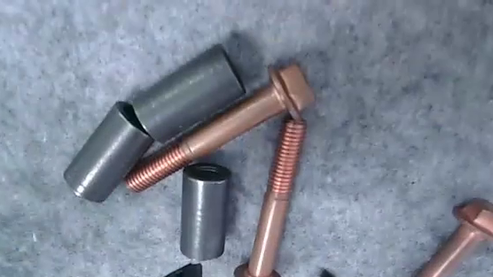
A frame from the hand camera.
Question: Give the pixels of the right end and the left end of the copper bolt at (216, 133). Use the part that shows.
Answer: (307, 81) and (127, 184)

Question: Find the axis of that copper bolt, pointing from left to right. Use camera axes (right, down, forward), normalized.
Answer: x=0.86, y=-0.46, z=-0.23

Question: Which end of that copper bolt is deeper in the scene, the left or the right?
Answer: The left end

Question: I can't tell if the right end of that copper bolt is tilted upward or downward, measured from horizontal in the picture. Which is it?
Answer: Upward

